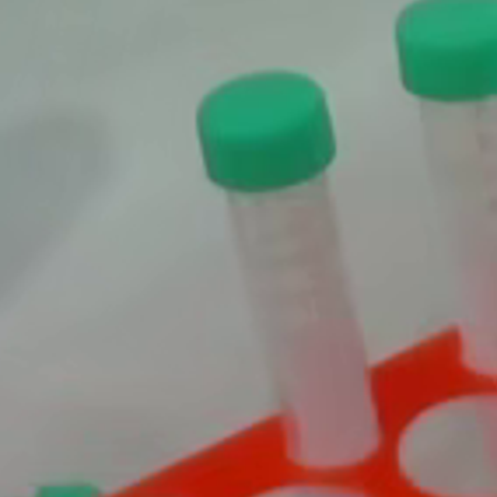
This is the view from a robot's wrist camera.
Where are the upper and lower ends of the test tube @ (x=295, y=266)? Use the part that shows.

(x=251, y=74) and (x=341, y=466)

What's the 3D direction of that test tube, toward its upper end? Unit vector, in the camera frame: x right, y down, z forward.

(-0.18, -0.80, -0.57)

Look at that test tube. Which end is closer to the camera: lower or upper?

Upper

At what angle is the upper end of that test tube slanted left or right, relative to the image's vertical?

13° left

